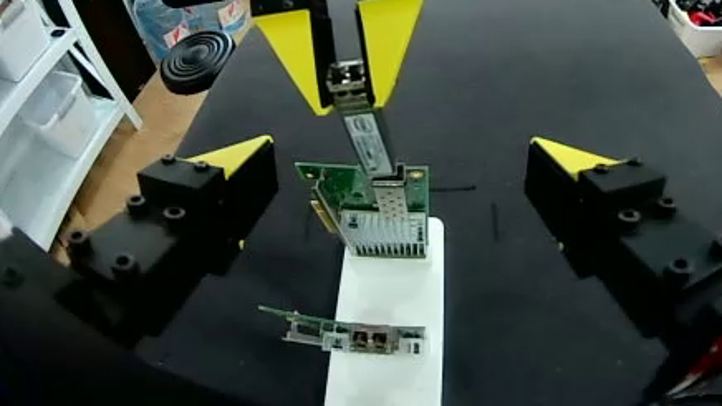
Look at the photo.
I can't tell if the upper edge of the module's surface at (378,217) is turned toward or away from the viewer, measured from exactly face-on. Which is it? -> Toward.
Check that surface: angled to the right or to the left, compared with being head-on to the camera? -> Left.
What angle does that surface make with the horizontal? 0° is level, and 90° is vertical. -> 88°.
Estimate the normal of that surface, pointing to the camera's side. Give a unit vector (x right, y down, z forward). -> (-0.12, 0.89, -0.45)
